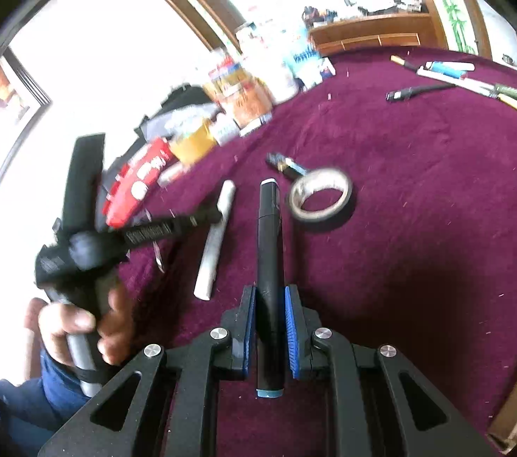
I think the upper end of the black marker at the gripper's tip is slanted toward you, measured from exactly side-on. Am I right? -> No
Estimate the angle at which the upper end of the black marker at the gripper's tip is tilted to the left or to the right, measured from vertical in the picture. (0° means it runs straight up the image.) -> 0 degrees
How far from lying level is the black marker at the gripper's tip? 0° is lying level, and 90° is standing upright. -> 4 degrees
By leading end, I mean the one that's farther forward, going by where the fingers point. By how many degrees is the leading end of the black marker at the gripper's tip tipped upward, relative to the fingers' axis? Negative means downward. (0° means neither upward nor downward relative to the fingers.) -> 44
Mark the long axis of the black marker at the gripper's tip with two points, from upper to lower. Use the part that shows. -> <269, 178> and <271, 397>
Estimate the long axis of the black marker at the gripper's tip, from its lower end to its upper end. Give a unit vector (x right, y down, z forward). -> (0.02, -0.83, 0.56)
